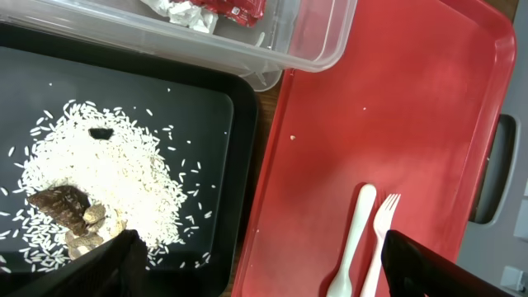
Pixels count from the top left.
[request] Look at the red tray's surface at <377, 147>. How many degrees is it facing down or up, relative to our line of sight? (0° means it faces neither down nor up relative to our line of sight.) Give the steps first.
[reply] Normal (right, down, forward): x=0.33, y=0.13, z=-0.94
Result: down by 10 degrees
